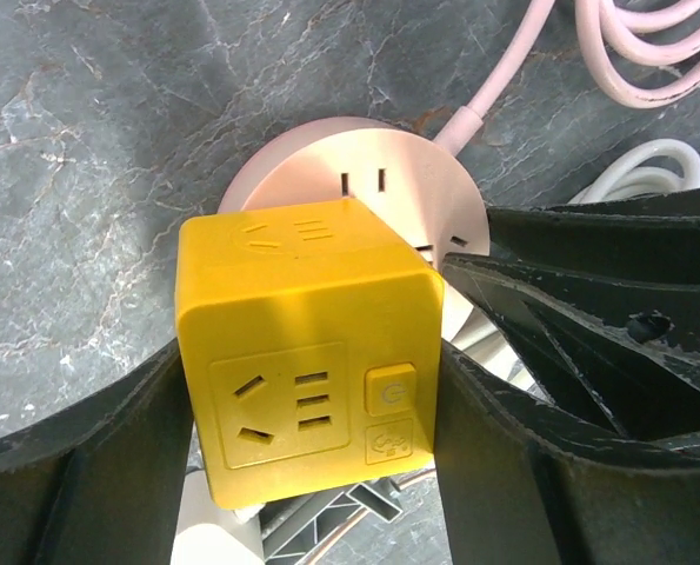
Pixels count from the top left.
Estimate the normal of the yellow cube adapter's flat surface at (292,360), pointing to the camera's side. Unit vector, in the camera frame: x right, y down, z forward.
(0.25, 0.38, -0.89)
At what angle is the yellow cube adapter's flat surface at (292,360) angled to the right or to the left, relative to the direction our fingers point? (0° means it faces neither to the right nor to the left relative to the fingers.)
13 degrees right
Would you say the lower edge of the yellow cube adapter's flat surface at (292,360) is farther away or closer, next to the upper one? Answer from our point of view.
farther away
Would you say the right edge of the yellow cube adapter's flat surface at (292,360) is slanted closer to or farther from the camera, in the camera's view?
farther
